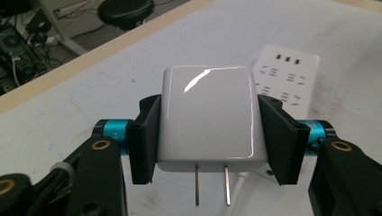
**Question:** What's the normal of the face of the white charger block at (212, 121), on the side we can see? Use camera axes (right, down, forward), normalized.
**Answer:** [-0.02, -0.46, -0.89]

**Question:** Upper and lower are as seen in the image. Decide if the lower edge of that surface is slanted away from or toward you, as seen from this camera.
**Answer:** toward

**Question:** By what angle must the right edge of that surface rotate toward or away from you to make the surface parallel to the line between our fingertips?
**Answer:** turn it away from me by 1 deg

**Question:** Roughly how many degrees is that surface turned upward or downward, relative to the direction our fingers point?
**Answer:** up by 45 deg

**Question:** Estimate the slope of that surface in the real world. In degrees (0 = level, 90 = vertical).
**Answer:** 12 deg

